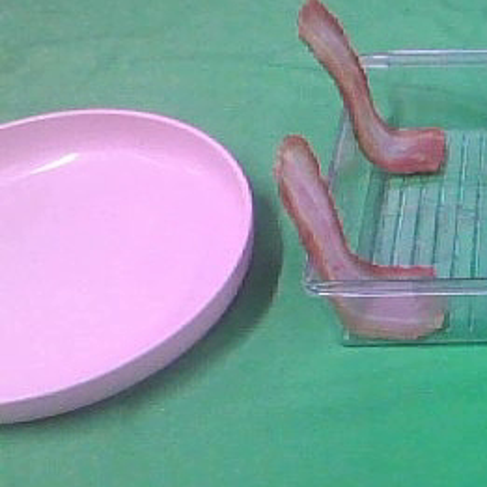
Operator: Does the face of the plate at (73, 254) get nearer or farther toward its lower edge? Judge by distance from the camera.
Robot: Nearer
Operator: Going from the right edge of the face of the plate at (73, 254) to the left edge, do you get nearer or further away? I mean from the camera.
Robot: Further away
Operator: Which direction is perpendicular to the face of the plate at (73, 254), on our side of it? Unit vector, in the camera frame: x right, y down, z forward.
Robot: x=-0.26, y=-0.70, z=-0.66
